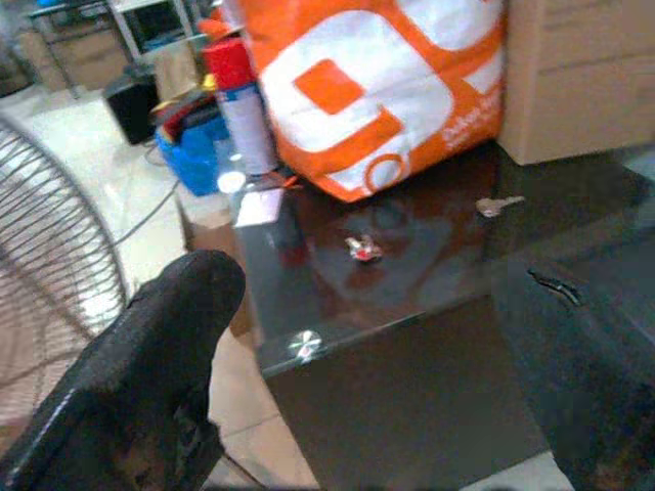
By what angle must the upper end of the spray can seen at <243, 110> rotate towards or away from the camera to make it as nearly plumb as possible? turn it away from the camera by 1 deg
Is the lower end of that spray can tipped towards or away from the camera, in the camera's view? away
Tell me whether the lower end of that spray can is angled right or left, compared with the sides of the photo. right
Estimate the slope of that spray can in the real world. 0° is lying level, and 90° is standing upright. 88 deg
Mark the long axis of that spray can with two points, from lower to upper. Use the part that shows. <264, 173> and <221, 40>
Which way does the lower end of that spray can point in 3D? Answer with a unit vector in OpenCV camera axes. [0.16, 0.71, 0.69]
